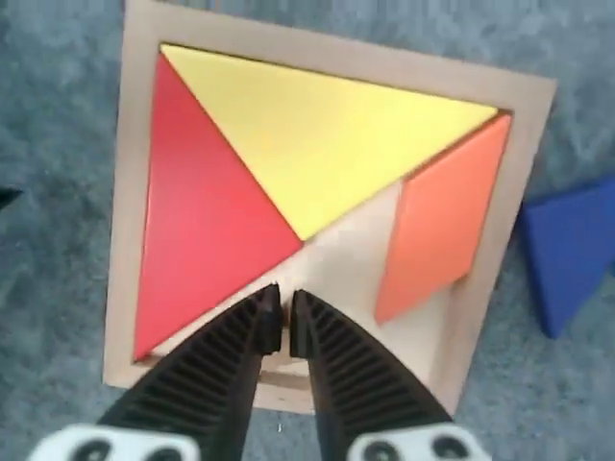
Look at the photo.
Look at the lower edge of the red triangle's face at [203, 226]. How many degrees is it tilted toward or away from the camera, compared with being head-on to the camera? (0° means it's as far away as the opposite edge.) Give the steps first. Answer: Normal (right, down, forward): [0.00, 0.27, -0.96]
Result: 16 degrees away
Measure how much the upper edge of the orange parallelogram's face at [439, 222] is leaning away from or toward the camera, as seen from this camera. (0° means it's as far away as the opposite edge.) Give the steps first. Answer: Normal (right, down, forward): [0.00, 0.28, -0.96]
Result: 16 degrees toward
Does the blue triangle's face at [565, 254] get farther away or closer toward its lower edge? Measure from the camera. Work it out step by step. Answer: Normal (right, down, forward): [0.01, 0.25, -0.97]
Result: Farther away
